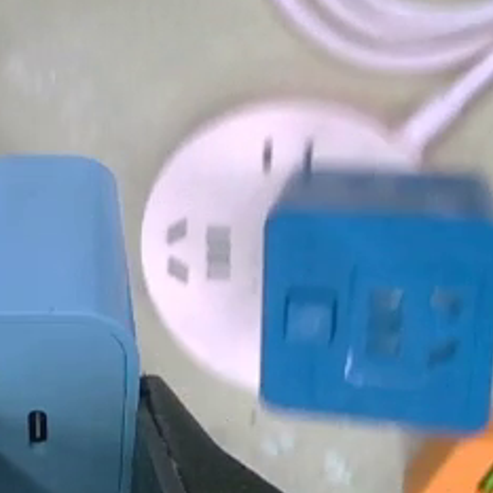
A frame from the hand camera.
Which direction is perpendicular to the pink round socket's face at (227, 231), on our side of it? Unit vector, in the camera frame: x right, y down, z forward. (-0.16, 0.26, -0.95)
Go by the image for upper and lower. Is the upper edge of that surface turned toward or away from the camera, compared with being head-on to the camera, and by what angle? toward by 14°
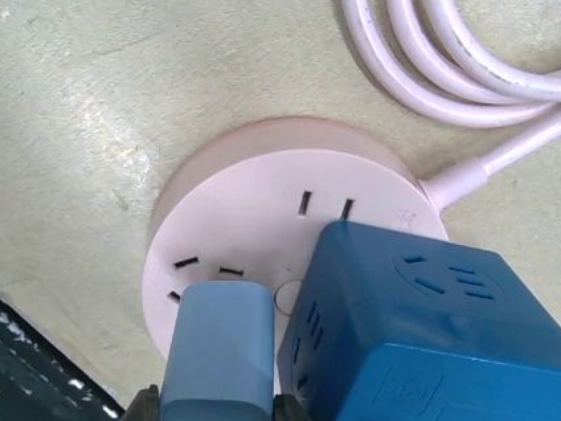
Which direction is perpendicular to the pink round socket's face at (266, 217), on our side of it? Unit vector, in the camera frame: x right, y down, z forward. (0.08, 0.41, -0.91)
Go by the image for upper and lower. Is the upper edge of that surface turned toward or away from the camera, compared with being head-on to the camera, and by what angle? toward by 25°
